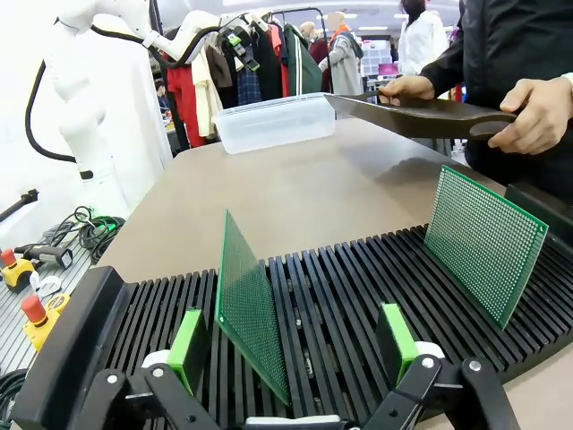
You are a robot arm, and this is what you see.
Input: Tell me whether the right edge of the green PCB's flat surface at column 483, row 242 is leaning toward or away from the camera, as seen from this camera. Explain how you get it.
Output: Normal (right, down, forward): (-0.99, -0.01, -0.16)
Result: toward
